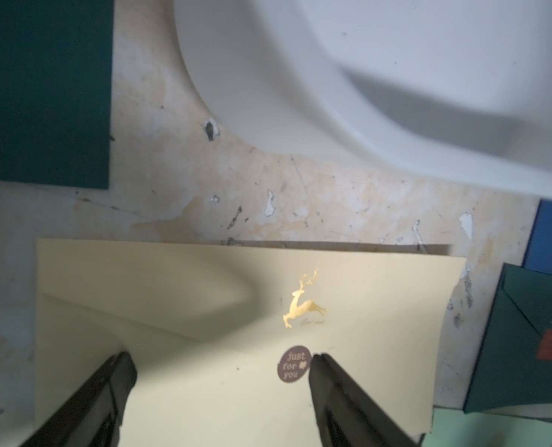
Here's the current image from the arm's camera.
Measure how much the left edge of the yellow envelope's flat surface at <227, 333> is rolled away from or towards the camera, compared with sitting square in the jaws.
towards the camera by 20°
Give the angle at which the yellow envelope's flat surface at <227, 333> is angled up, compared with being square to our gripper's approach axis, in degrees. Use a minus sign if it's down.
19
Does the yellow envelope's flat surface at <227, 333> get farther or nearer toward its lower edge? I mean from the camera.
farther
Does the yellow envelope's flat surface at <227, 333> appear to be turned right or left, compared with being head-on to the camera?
right
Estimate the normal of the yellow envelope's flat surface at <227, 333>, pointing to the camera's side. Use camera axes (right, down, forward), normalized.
[0.51, 0.12, -0.85]
